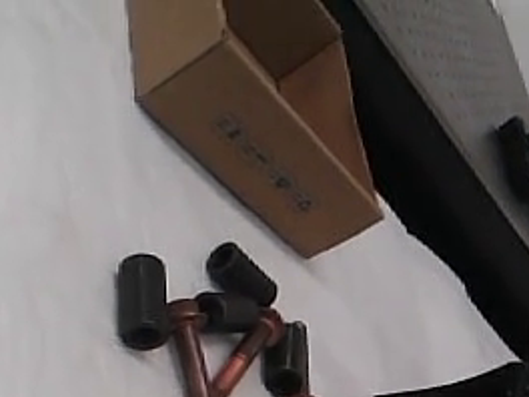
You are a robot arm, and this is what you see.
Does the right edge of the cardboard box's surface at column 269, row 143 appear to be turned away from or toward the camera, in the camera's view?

Away.

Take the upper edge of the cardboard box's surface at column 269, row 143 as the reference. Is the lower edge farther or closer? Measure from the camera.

Farther.

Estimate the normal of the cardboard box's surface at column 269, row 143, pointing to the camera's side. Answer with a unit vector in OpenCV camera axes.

x=0.14, y=0.70, z=-0.70

